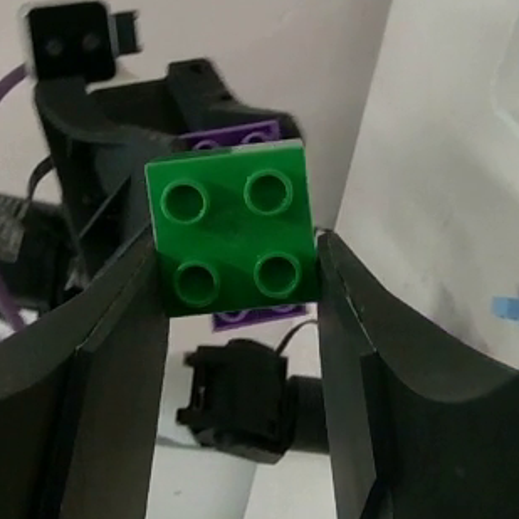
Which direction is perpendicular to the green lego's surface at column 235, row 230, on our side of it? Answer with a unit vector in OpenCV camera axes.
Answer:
(-0.05, 0.20, -0.98)
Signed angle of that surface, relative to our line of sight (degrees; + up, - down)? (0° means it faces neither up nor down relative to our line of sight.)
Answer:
-9
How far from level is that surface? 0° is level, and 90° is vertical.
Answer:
81°.
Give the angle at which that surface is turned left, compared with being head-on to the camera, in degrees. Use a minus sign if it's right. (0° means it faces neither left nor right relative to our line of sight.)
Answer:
5
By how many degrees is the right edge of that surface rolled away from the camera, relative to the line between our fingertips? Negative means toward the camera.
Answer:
-2
